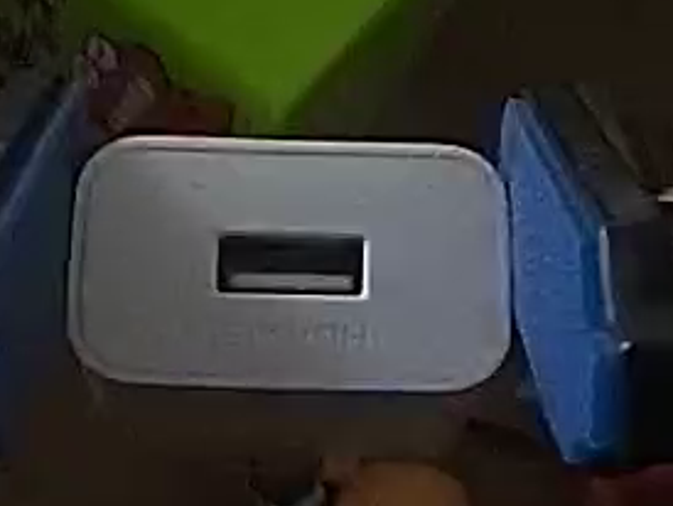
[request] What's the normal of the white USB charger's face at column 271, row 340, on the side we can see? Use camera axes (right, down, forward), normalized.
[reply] x=0.01, y=-0.03, z=-1.00
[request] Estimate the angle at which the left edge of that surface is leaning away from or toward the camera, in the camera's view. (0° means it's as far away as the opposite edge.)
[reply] 2° away from the camera
